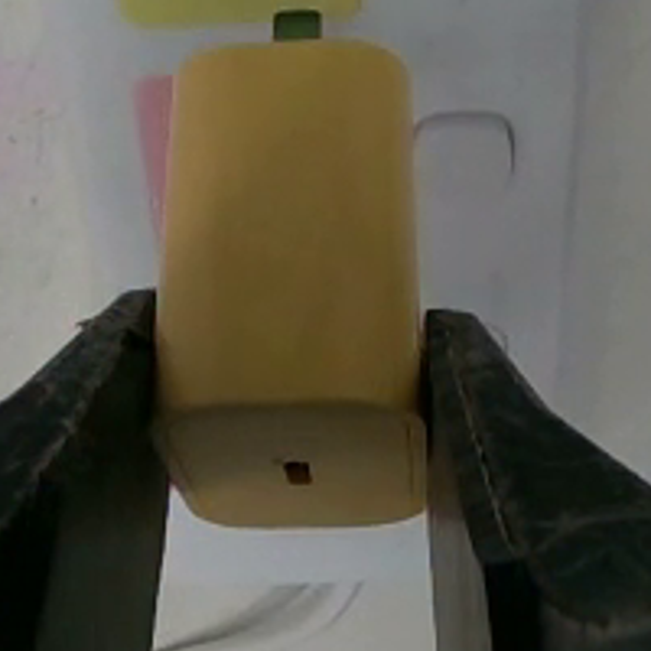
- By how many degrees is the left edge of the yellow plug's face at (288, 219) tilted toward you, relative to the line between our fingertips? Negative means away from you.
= 0
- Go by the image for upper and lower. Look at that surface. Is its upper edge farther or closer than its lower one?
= farther
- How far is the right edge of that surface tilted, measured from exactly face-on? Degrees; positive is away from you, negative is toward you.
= -3
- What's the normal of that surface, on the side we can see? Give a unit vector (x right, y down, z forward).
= (-0.02, -0.39, -0.92)
